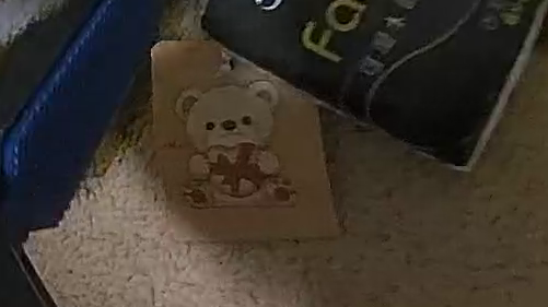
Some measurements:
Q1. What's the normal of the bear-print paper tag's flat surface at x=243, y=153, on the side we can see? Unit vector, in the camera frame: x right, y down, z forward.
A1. (-0.28, -0.02, -0.96)

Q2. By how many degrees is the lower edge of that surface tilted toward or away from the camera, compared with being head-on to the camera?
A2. 2 degrees toward

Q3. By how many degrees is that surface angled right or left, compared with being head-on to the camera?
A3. 19 degrees left

